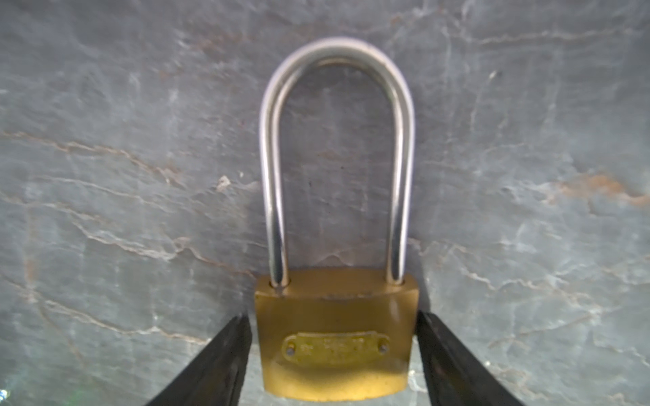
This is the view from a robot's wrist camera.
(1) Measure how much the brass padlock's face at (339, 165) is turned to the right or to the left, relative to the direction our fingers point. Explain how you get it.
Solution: Normal (right, down, forward): [-0.01, 0.31, -0.95]
Fingers: [0.00, -0.46, 0.89]
Result: 1° left
